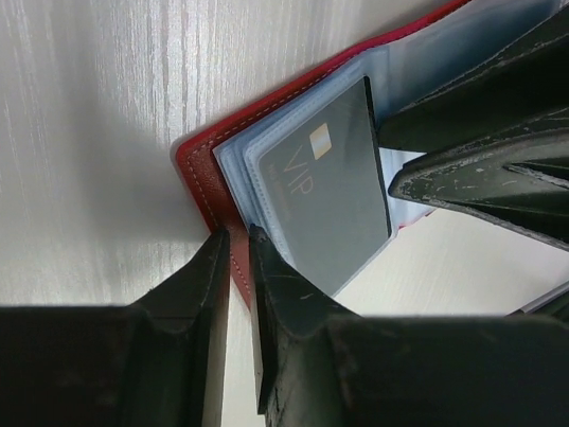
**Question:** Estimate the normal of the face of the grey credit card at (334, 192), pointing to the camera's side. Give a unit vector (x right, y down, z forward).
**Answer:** x=0.62, y=0.42, z=-0.66

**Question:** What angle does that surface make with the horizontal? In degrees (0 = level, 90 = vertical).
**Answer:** 6 degrees.

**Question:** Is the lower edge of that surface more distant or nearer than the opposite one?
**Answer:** More distant.

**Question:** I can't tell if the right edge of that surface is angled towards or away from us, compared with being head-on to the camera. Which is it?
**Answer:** Away.

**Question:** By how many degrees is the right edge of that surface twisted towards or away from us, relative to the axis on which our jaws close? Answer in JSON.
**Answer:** {"direction": "away", "degrees": 34}

